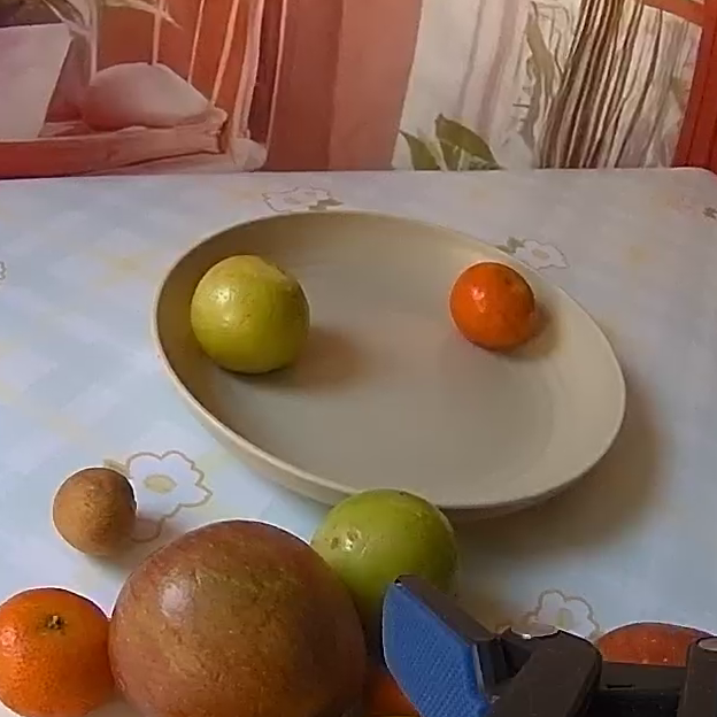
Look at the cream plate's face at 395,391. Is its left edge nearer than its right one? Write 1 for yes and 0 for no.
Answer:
1
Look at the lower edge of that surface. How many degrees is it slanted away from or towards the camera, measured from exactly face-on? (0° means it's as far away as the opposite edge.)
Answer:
Towards by 50°.
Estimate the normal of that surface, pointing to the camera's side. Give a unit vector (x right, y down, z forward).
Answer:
(0.19, -0.77, -0.61)
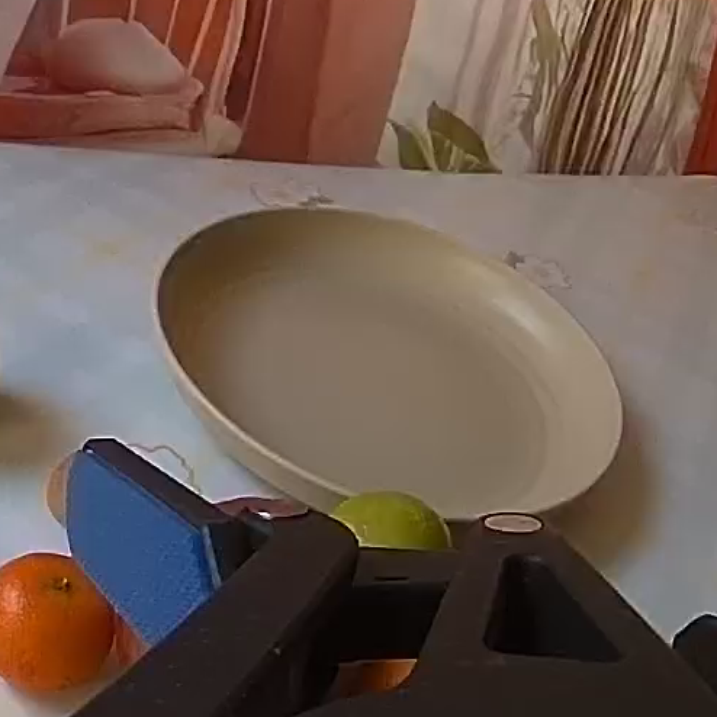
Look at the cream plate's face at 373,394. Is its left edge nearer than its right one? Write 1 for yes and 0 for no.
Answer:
1
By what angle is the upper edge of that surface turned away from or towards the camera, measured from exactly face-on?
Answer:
Away by 53°.
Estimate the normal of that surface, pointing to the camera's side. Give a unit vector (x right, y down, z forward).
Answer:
(0.29, -0.78, -0.56)
